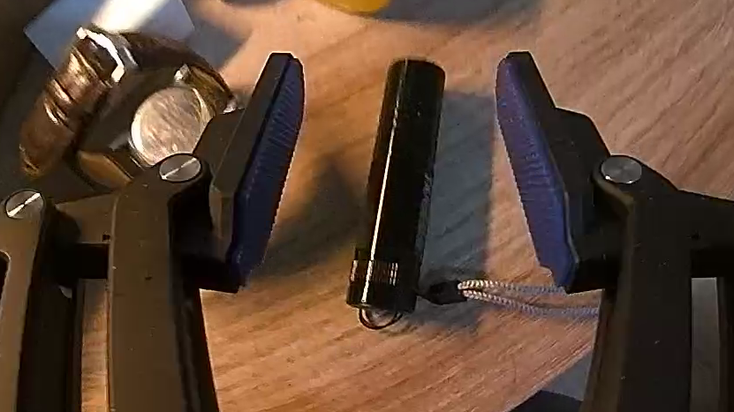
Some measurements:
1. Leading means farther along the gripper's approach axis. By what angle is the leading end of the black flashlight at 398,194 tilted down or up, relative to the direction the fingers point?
30 degrees up
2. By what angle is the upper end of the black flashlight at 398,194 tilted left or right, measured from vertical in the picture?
9 degrees right
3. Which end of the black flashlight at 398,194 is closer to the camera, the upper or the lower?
the lower end
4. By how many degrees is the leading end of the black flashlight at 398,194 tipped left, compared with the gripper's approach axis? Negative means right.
-9
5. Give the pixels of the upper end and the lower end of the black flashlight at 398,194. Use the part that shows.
417,59 and 377,328
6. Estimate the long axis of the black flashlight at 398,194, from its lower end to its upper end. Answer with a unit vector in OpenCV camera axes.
(0.16, -0.96, 0.25)
